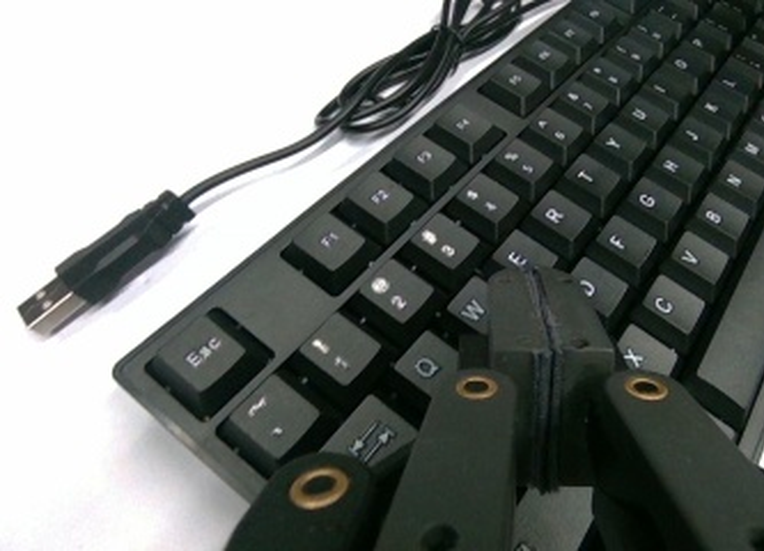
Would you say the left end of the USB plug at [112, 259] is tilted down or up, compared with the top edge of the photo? down
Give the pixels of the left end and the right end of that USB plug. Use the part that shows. [29, 326] and [183, 201]
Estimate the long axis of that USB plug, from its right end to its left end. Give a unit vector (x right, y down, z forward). x=-0.63, y=0.72, z=-0.29
